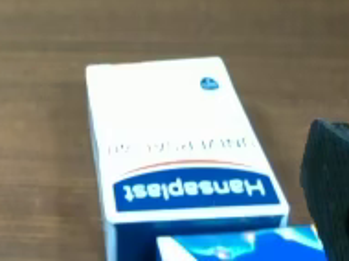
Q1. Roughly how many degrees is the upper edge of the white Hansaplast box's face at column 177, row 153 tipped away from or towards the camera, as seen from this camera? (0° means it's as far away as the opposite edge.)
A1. Away by 44 degrees

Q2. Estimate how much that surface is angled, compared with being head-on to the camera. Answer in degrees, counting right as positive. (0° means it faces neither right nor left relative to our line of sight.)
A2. 5

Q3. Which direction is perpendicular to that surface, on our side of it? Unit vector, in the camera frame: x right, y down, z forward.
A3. [0.06, -0.71, -0.70]

